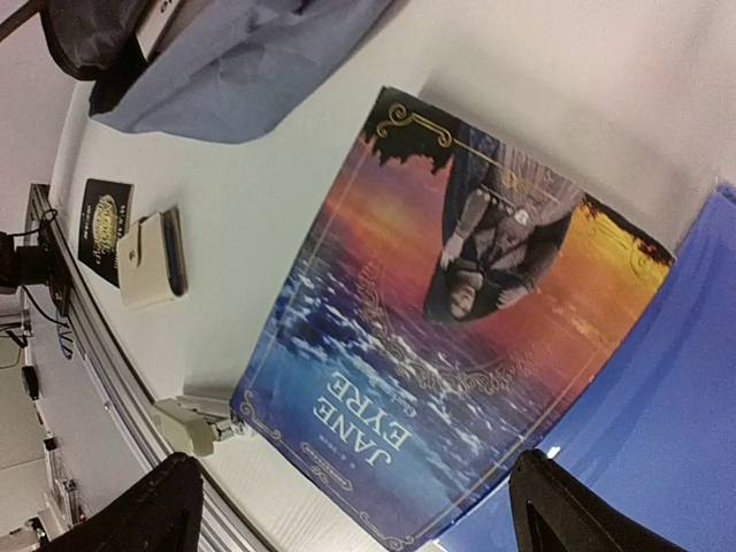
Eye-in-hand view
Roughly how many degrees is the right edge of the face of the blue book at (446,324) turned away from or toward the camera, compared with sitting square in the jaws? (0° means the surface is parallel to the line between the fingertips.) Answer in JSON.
{"direction": "toward", "degrees": 30}

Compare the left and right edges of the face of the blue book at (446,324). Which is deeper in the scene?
Left.

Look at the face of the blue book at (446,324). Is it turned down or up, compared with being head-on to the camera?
Down.

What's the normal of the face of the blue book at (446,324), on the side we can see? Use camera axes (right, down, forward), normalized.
(-0.48, 0.08, -0.87)

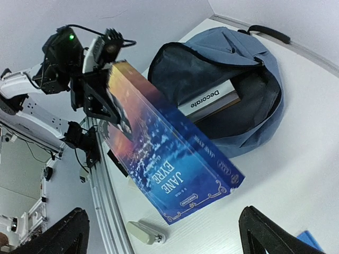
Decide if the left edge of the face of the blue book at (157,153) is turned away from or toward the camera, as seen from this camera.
Away.

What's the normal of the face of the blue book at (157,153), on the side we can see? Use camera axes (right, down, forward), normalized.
(-0.61, 0.31, -0.73)

